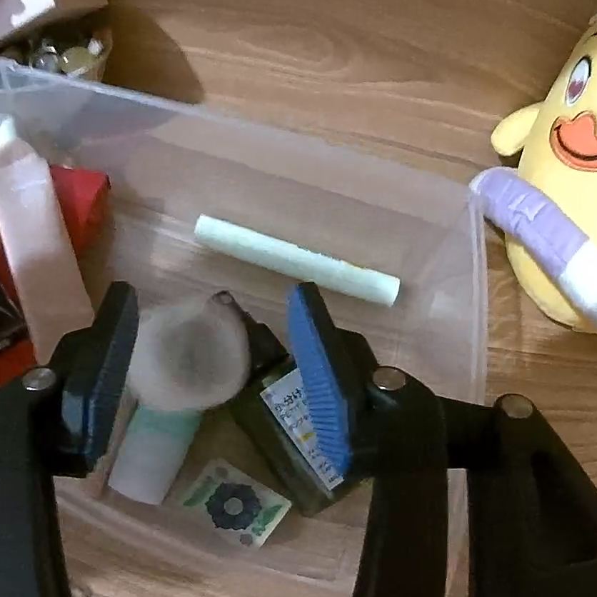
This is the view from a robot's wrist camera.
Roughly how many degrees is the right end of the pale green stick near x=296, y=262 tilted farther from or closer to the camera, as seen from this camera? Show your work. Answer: Ends: right x=397, y=295; left x=195, y=226
Axis, left to right (right, down, forward): x=0.94, y=0.33, z=0.00
Result: Closer to the camera by 2°.
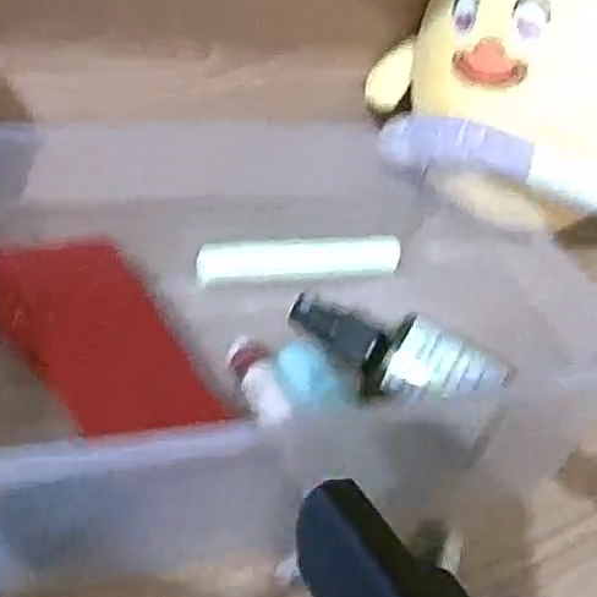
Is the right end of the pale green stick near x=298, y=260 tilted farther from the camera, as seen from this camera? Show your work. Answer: Ends: right x=401, y=255; left x=195, y=264
Axis, left to right (right, down, forward): x=0.88, y=-0.05, z=0.47
Result: Yes.
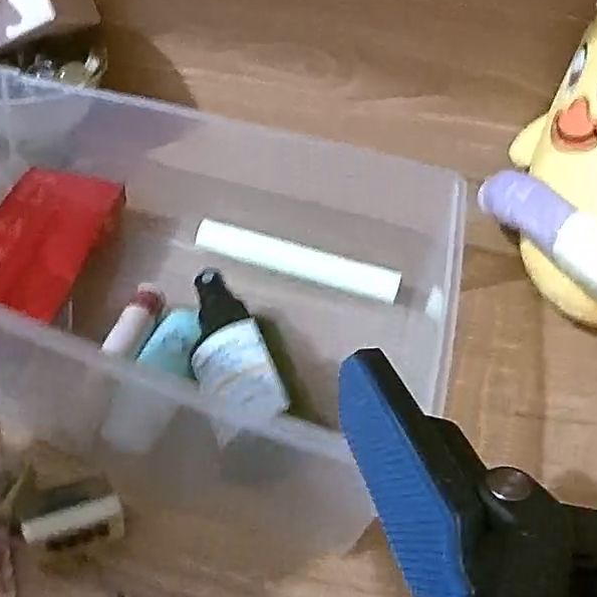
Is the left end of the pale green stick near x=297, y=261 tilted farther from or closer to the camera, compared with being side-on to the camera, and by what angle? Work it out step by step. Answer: Ends: left x=196, y=231; right x=399, y=291
Axis, right to left (right, down, forward): x=-0.95, y=-0.30, z=0.10
Result: Farther from the camera by 7°.
